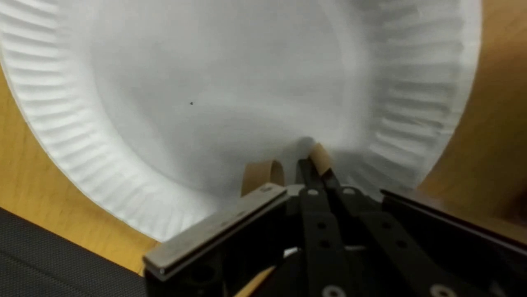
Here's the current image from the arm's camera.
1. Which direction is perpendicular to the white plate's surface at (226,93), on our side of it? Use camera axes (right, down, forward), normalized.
x=-0.13, y=0.50, z=-0.86
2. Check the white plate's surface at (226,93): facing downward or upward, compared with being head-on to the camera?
downward
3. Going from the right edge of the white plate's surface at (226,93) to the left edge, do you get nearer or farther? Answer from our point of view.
farther
